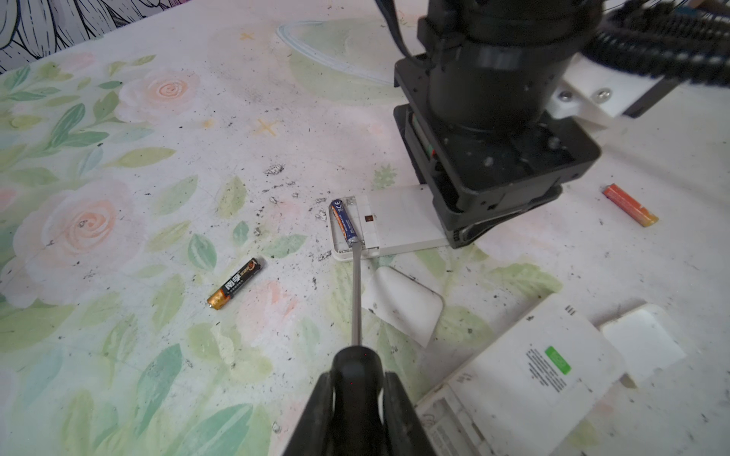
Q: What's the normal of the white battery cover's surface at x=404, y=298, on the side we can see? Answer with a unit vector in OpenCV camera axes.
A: (0.07, -0.59, -0.80)
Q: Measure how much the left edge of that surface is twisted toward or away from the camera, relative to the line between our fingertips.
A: 3° toward the camera
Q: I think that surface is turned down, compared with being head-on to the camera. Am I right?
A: No
